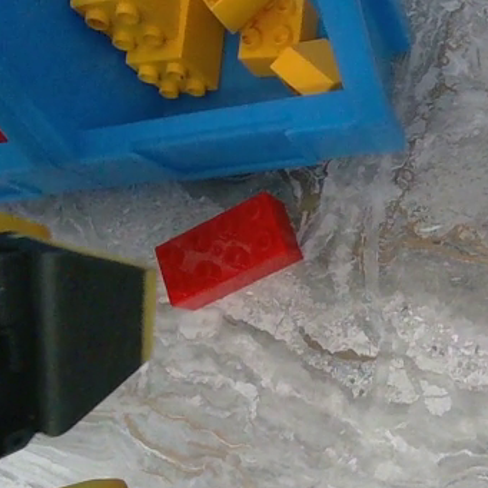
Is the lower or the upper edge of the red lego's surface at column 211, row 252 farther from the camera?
The upper edge.
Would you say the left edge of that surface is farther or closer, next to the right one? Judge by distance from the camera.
Farther.
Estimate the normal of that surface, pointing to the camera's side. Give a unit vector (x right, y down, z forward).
(-0.48, -0.19, -0.85)
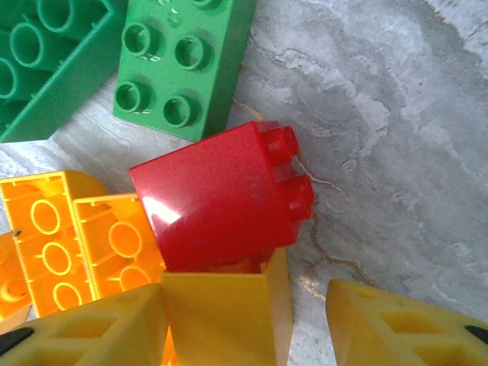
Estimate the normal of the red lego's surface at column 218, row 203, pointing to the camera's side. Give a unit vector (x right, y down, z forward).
(-0.25, 0.21, -0.94)
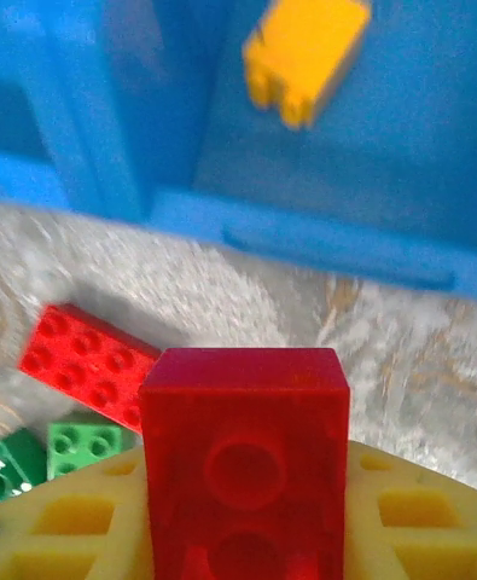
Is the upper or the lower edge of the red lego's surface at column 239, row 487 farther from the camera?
The lower edge.
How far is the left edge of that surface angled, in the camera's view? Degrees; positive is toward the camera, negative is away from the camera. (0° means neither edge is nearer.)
-4
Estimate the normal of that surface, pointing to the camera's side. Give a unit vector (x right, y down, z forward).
(-0.06, 0.13, -0.99)
